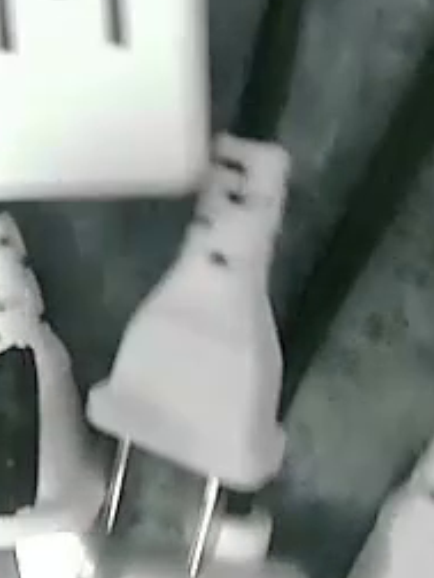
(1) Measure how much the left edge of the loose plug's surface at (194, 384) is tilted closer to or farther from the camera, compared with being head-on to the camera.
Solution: farther by 8°
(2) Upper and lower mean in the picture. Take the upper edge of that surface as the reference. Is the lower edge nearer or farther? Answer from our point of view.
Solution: farther
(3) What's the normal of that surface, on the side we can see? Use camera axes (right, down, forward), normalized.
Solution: x=-0.11, y=0.09, z=-0.99
